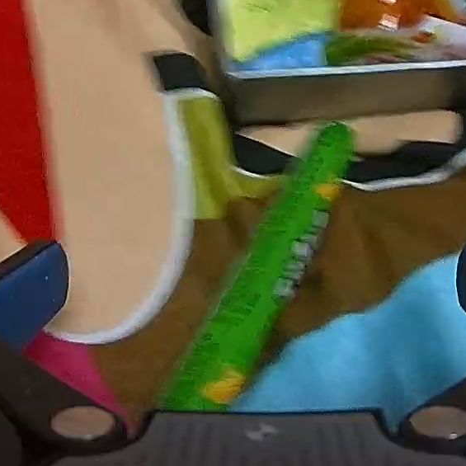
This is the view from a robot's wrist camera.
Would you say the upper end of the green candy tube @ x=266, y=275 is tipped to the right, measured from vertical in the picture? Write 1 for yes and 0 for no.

1

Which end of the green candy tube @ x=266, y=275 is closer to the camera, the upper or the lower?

lower

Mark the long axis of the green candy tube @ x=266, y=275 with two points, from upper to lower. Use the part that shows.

x=344, y=124 and x=185, y=422

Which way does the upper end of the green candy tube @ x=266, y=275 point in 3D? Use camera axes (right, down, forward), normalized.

x=0.43, y=-0.71, z=0.57

